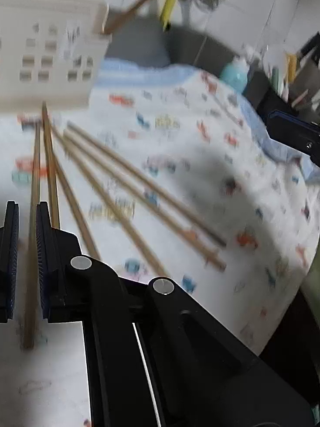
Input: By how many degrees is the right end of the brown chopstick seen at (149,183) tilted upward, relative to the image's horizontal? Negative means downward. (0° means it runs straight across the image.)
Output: -38
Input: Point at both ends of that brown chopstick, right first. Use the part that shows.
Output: (226,245) and (68,123)
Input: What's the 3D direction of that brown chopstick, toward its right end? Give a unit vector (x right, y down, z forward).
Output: x=0.78, y=0.61, z=0.12
